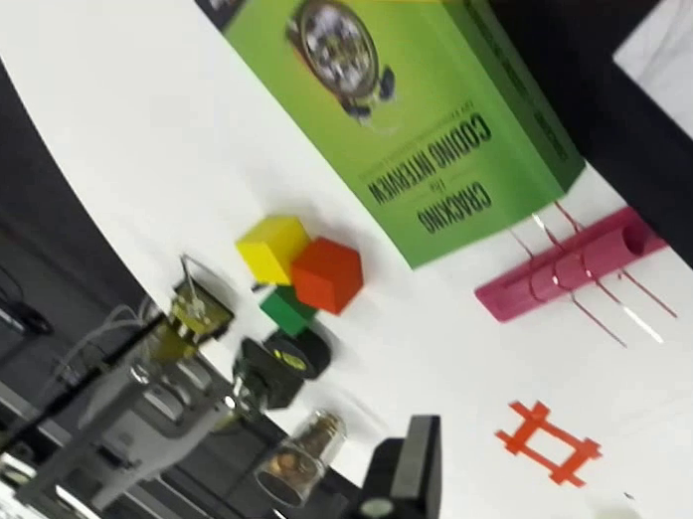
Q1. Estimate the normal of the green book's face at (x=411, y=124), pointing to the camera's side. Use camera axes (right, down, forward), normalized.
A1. x=-0.57, y=0.58, z=-0.58

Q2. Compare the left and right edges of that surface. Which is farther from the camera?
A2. Left.

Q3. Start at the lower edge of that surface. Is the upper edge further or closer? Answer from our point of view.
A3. Closer.

